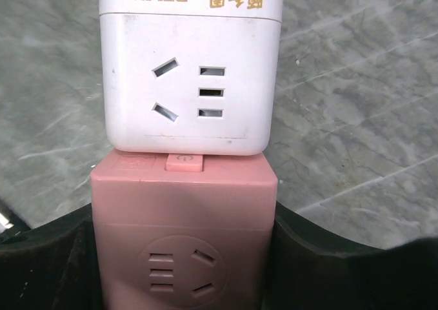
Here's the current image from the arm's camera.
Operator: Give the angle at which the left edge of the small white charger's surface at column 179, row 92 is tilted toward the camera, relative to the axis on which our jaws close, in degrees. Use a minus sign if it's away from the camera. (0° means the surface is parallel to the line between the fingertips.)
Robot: 2
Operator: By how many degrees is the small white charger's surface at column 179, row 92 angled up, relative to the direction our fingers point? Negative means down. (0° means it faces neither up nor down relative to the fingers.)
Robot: 34
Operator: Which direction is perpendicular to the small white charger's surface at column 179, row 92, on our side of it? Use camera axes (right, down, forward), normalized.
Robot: (0.09, 0.27, -0.96)
